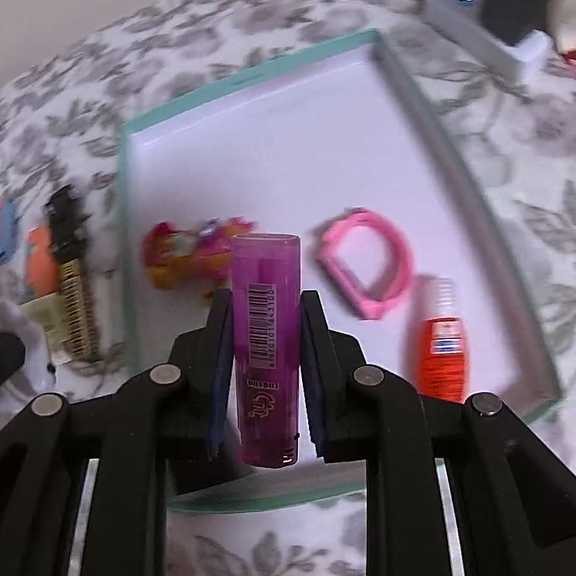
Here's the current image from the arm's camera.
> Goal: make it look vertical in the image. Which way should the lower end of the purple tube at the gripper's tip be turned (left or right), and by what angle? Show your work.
Ends: lower 268,467; upper 267,233
Result: 0°
